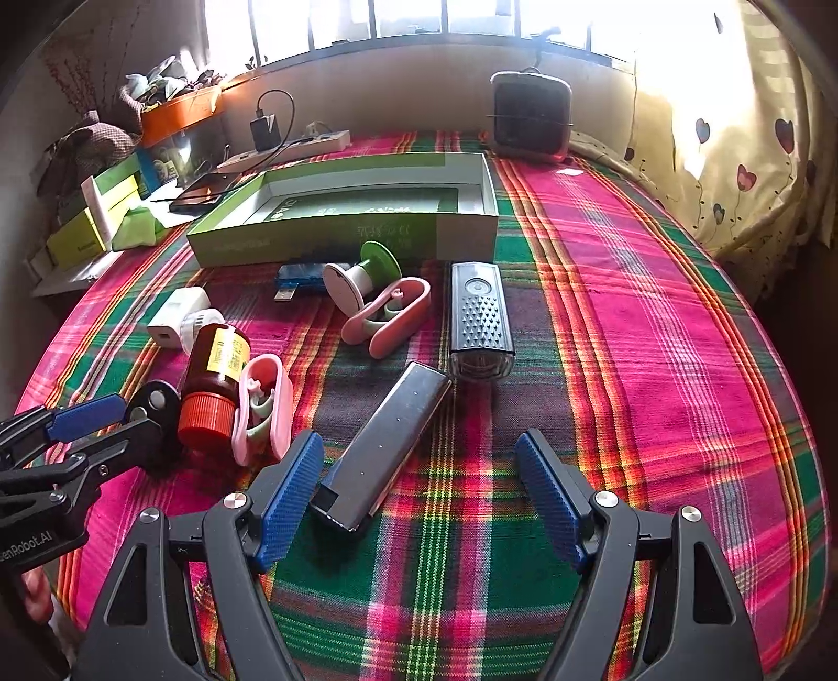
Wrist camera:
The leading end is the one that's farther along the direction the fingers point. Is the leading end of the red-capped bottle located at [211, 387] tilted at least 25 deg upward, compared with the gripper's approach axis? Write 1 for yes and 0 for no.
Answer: 1
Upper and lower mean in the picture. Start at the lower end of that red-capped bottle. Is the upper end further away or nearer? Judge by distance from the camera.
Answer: Further away.
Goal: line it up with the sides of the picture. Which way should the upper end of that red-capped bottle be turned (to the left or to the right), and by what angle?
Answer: Turn it 11 deg to the left.
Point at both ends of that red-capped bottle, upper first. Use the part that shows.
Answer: [226, 323] and [202, 452]
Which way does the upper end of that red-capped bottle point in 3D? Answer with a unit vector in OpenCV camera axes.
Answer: [-0.15, -0.79, 0.59]
